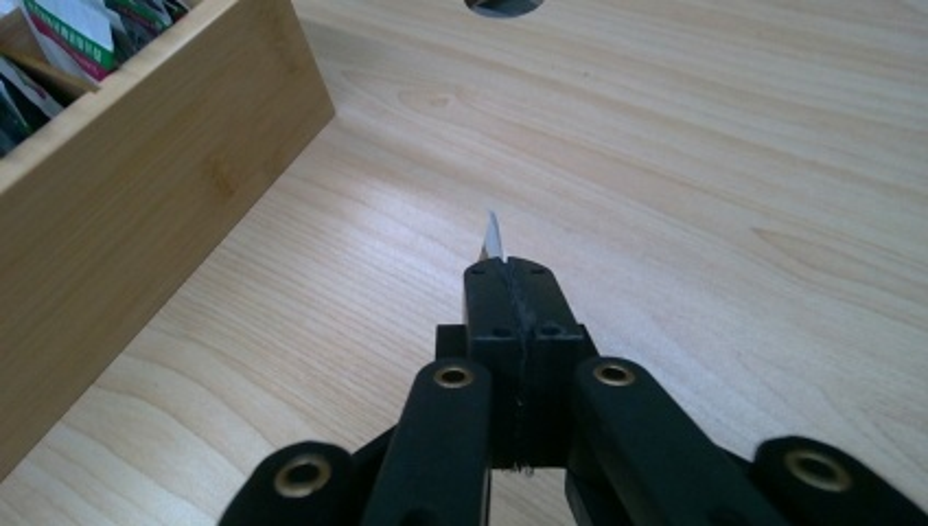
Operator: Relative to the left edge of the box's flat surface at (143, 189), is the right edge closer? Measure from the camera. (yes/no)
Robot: No.
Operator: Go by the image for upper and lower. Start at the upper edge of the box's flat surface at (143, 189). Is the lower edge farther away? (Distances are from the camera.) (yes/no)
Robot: Yes.
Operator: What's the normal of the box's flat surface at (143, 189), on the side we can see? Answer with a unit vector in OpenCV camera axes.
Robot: [0.87, 0.38, -0.31]
